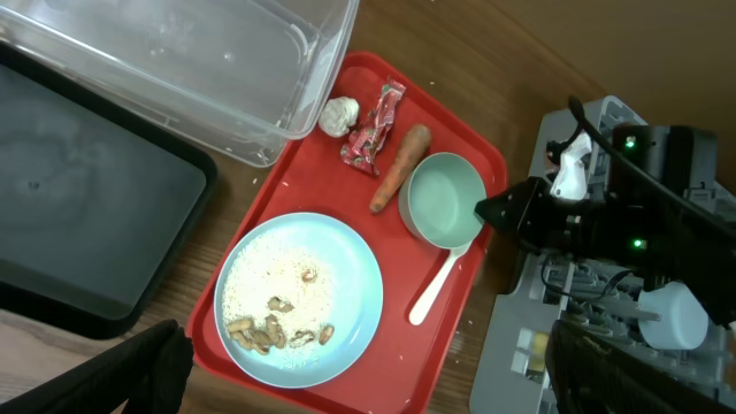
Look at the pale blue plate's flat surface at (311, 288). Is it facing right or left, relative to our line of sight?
Right
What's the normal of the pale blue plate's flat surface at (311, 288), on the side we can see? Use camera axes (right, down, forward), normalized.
(0.43, -0.10, -0.90)
